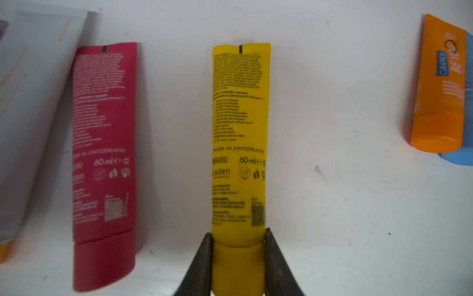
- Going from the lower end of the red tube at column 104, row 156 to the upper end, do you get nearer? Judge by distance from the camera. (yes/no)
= no
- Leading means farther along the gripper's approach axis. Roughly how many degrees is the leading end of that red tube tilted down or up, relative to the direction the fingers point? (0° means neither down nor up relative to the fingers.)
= up by 50°
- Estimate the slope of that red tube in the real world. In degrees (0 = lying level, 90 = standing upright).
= 6°
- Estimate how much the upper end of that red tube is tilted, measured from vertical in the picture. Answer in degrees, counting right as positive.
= 1
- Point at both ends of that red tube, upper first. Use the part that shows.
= column 105, row 32 and column 102, row 287
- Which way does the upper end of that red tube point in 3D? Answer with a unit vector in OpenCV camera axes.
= (-0.17, -0.96, 0.21)
